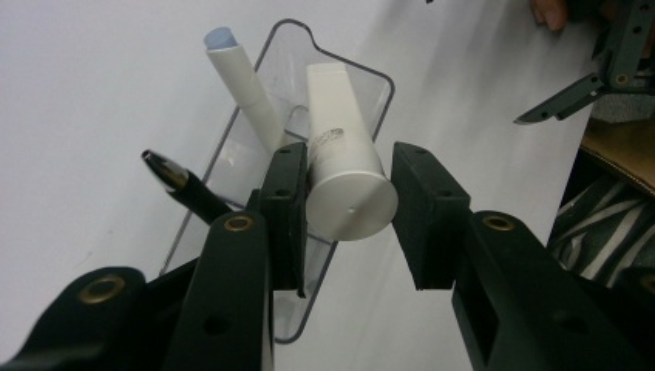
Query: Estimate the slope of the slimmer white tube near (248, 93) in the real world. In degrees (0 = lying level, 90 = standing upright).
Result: 61 deg
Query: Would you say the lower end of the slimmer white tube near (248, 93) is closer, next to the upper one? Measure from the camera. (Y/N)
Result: N
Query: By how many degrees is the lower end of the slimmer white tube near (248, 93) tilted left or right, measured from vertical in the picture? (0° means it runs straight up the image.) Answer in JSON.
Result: {"direction": "right", "degrees": 30}
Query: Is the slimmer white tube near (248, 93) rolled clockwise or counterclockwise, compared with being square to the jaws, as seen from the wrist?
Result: counterclockwise
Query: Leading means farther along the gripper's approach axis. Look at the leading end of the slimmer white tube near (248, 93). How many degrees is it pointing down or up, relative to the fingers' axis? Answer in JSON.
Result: {"direction": "down", "degrees": 49}
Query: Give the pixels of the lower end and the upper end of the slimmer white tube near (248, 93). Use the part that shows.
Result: (280, 148) and (212, 30)
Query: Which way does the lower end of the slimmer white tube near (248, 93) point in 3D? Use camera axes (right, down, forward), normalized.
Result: (0.23, 0.51, 0.83)
